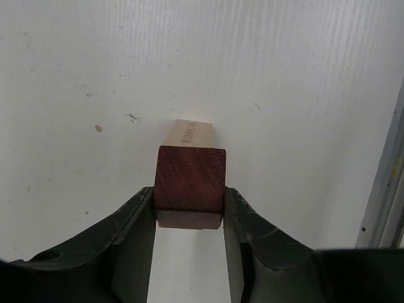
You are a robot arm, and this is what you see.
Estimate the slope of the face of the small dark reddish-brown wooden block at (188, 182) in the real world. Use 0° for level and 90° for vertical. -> 38°.
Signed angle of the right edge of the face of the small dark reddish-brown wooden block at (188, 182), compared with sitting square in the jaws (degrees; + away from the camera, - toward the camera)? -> 2
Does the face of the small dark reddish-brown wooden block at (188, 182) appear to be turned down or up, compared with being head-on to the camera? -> Up.
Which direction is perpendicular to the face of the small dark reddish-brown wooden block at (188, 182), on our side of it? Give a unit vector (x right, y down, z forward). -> (0.03, -0.38, -0.93)
